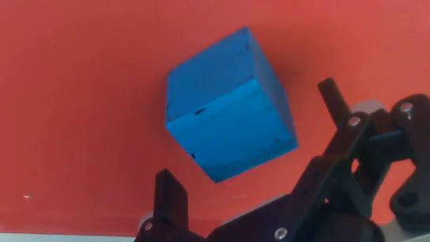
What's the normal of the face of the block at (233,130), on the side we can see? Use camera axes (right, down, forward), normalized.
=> [0.03, 0.63, -0.77]
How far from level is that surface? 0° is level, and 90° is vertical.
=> 0°
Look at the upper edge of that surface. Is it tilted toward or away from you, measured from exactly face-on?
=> toward
